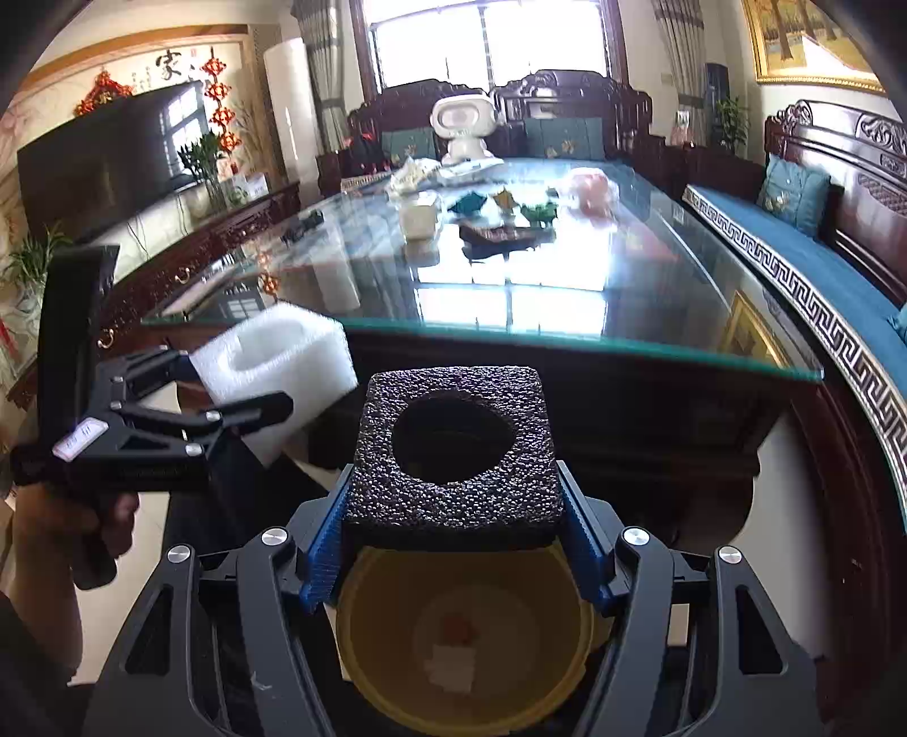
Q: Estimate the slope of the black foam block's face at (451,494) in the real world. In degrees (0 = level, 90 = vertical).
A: 5°.
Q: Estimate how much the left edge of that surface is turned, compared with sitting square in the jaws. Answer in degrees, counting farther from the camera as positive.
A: 3
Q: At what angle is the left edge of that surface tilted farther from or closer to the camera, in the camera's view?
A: 3° farther.
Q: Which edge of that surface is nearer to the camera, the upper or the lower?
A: Lower.
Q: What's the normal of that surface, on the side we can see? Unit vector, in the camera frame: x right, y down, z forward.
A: x=-0.05, y=-0.74, z=-0.67
